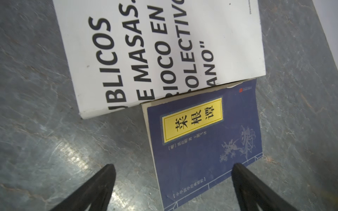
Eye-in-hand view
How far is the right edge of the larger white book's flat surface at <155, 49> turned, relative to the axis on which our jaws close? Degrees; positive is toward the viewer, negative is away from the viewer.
-19
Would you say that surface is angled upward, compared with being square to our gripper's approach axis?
yes
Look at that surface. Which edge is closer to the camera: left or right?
left
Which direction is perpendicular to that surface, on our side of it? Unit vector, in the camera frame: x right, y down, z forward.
(0.32, 0.03, -0.95)
